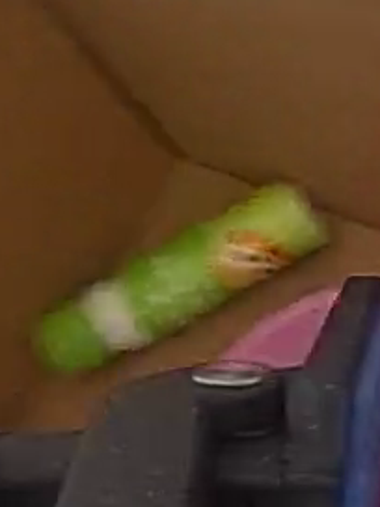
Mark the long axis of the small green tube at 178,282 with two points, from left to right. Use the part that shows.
41,363 and 316,201
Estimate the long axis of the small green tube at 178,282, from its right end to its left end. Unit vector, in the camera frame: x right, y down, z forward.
[-0.84, 0.50, 0.22]
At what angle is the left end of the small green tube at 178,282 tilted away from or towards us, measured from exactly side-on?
14° away
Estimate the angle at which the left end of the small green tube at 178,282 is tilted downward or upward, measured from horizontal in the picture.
30° down
